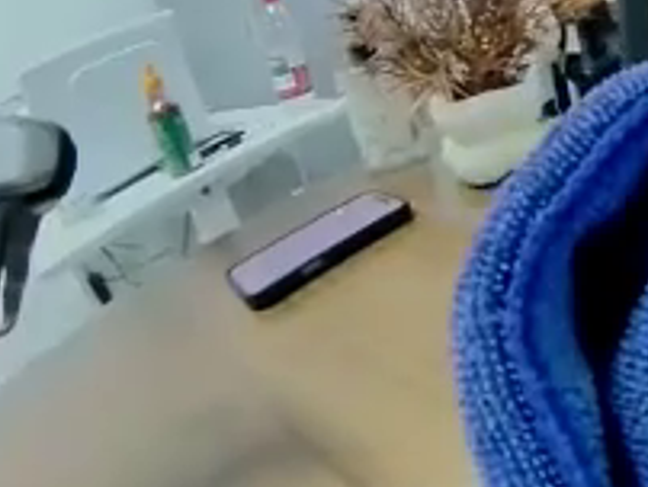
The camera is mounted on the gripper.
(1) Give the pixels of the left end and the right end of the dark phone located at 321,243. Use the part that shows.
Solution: 237,293 and 404,197
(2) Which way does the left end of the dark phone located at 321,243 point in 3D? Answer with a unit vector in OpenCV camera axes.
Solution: [-0.84, 0.49, -0.22]
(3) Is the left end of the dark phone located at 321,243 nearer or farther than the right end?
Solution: nearer
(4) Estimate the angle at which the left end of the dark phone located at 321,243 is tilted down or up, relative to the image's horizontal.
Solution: 30° down
